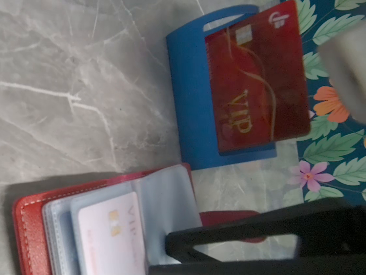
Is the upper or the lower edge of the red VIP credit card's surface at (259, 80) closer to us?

Lower

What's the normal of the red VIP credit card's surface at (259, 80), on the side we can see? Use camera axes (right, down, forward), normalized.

x=0.05, y=-0.10, z=-0.99

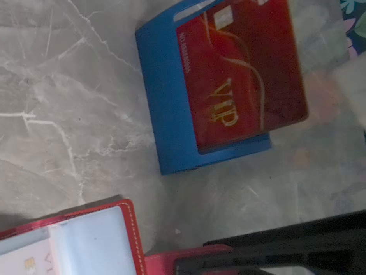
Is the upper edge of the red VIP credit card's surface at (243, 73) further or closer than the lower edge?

Further

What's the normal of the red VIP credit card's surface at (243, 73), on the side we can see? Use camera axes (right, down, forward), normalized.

x=-0.06, y=-0.10, z=-0.99

